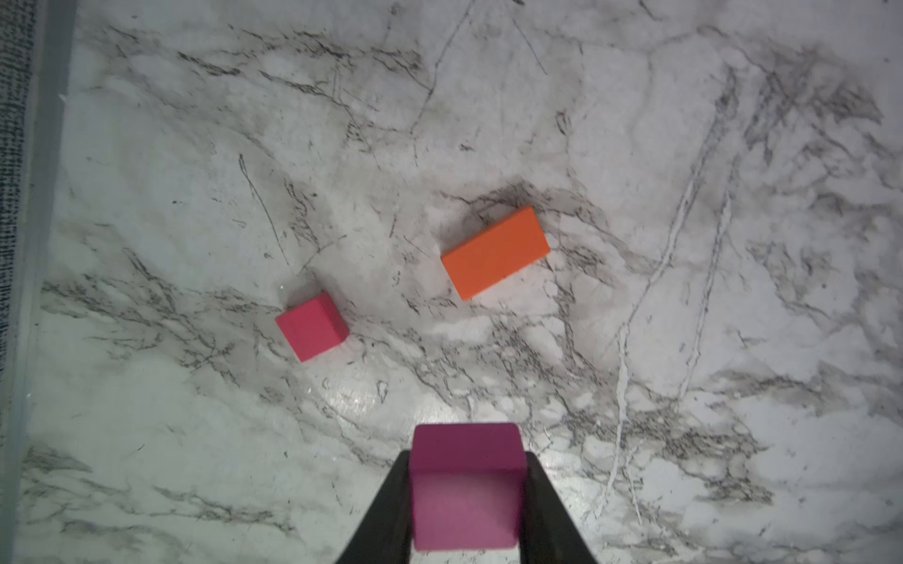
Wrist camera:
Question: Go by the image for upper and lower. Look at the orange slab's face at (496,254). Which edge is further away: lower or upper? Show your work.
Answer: Normal (right, down, forward): x=0.04, y=0.27, z=-0.96
Result: the lower edge

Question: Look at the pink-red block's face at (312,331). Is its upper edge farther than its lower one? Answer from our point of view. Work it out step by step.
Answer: Normal (right, down, forward): x=0.03, y=0.25, z=-0.97
Result: nope

